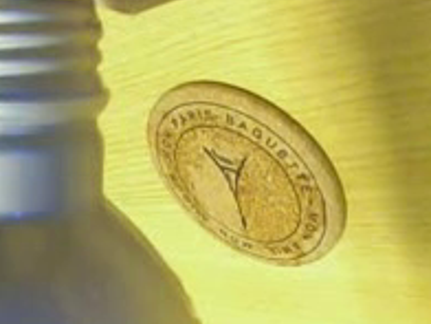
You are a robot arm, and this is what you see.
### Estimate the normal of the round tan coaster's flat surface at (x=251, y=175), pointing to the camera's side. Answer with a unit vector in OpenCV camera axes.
x=-0.53, y=0.55, z=-0.65

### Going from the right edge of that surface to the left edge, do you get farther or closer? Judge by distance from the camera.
Farther.

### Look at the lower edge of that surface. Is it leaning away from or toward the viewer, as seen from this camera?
Away from the viewer.

